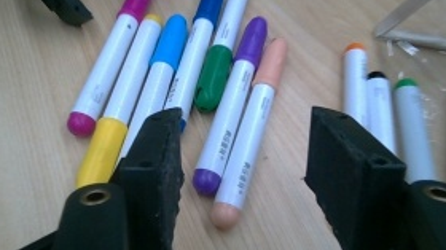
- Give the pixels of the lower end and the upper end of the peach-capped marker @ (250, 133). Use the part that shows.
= (222, 229) and (279, 38)
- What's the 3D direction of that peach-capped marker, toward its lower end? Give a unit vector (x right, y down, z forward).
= (-0.29, 0.81, -0.51)
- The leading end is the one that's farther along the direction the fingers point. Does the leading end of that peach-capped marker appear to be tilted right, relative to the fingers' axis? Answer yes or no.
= Yes.
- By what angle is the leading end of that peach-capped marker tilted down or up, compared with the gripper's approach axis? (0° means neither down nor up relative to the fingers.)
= 38° up.
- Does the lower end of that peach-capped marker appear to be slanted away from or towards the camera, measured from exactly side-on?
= Towards.
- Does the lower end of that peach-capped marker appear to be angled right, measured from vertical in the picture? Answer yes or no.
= No.
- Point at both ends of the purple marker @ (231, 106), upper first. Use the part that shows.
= (260, 17) and (202, 194)
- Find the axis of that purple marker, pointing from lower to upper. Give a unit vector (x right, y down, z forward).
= (0.28, -0.82, 0.50)
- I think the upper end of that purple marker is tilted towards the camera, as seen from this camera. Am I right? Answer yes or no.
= No.
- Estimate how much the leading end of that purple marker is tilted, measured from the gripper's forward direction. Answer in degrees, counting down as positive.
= -39
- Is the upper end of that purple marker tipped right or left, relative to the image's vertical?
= Right.
